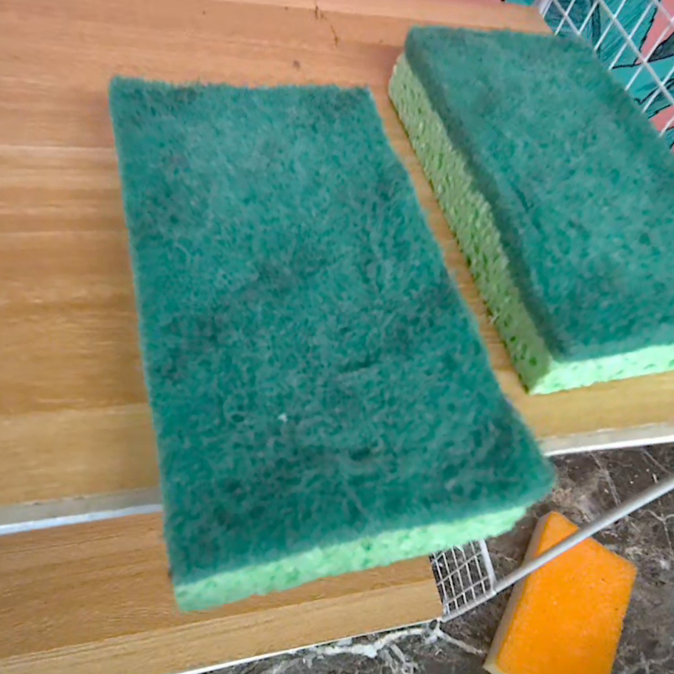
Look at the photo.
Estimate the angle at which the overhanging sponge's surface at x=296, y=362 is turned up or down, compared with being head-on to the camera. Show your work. Normal (right, down, forward): [0.18, -0.61, -0.77]
Result: up by 35°
